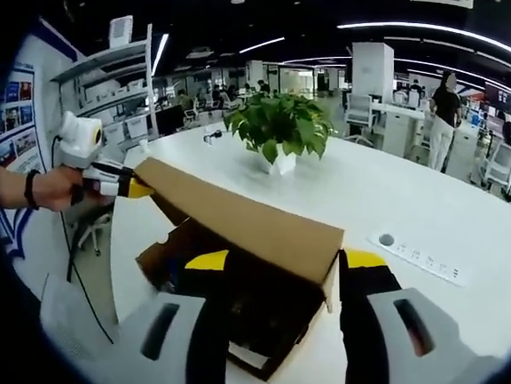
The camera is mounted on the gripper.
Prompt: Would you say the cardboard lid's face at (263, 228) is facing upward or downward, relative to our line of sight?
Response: upward

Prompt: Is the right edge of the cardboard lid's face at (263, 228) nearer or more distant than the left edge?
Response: nearer

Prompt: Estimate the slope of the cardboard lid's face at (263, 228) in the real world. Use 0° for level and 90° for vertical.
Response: 15°

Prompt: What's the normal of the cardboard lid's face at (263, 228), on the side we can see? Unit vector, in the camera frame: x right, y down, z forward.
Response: (-0.29, -0.69, -0.66)

